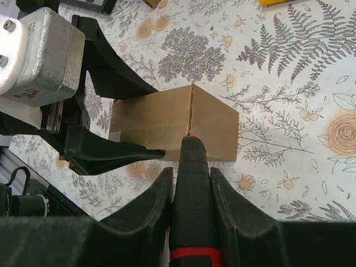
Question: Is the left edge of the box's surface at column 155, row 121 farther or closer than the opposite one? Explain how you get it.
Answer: Normal (right, down, forward): (-0.58, -0.24, -0.78)
Result: Farther.

